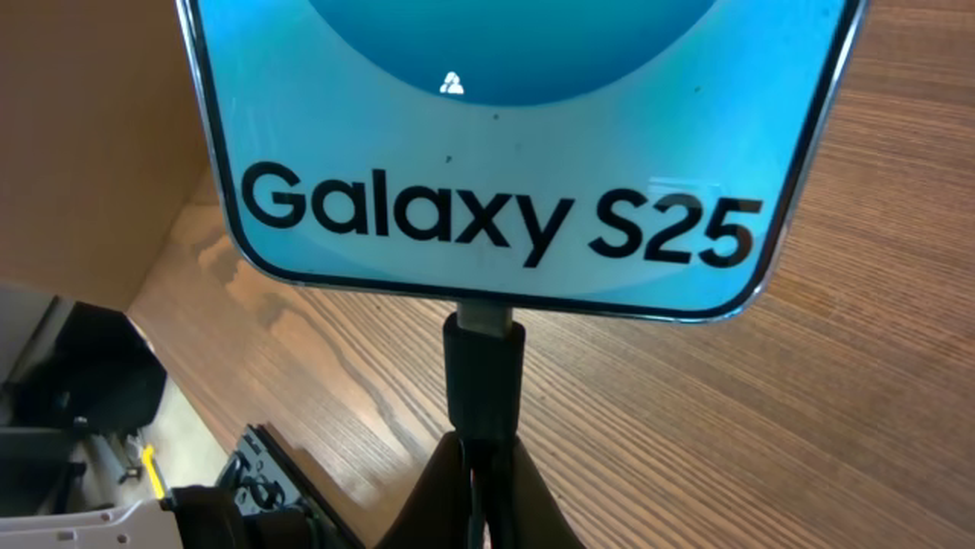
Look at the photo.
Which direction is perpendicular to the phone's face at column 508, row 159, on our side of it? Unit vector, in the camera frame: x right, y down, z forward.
[-0.10, 0.45, -0.89]
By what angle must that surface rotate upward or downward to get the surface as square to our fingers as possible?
turn it 3 degrees upward
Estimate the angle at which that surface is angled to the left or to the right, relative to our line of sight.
4 degrees to the left
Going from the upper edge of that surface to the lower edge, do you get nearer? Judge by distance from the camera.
no
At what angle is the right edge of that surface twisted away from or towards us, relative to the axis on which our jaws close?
6 degrees towards us
